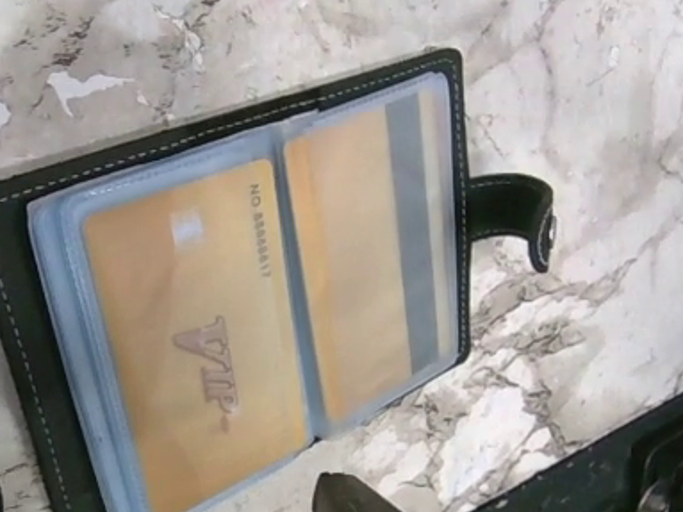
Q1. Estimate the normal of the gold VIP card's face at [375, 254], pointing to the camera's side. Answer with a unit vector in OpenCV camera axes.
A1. [0.68, 0.18, -0.71]

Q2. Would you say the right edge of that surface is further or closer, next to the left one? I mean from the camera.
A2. Further

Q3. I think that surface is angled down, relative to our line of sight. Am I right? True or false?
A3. True

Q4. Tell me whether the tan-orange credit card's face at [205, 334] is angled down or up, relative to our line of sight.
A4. Down

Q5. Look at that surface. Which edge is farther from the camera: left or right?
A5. The right edge

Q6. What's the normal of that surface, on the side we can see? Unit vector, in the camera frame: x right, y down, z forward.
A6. [0.69, 0.16, -0.71]

